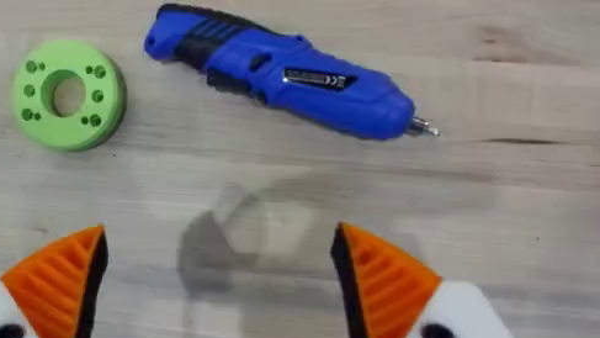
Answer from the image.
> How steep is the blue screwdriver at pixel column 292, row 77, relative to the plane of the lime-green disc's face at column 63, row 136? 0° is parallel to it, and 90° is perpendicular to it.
3 degrees
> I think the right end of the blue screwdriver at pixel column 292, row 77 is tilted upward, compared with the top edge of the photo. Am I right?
Nope
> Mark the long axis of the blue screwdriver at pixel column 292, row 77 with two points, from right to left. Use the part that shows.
column 437, row 136 and column 150, row 20
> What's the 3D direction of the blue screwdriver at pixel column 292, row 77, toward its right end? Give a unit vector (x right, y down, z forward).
[0.91, 0.41, -0.02]
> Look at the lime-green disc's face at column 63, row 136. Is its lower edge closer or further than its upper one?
Closer
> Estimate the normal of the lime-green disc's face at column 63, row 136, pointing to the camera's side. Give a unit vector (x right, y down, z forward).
[0.07, -0.08, -0.99]
